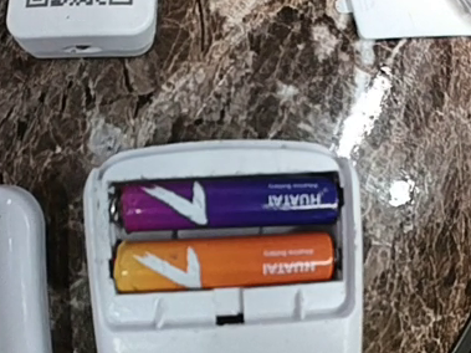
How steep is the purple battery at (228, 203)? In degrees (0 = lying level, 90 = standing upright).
6°
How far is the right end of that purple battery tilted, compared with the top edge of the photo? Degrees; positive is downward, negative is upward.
-2
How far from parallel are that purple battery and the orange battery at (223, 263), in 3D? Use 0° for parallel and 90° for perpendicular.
1°
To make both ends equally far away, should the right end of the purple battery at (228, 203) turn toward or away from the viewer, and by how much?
turn it toward the viewer by 4°
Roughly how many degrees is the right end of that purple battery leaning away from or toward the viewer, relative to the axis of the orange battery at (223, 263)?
0°
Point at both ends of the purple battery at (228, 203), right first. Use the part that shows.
(338, 199) and (117, 208)
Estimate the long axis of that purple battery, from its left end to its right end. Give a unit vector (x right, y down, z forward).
[1.00, -0.03, 0.08]
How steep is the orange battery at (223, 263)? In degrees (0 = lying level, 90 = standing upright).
6°
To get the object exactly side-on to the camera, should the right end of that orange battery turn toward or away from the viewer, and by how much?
turn it toward the viewer by 2°
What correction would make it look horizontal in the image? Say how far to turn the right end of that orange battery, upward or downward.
turn it down by 4°
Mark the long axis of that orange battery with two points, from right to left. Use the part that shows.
(334, 255) and (113, 269)
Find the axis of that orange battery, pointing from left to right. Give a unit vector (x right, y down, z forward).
[1.00, -0.05, 0.07]
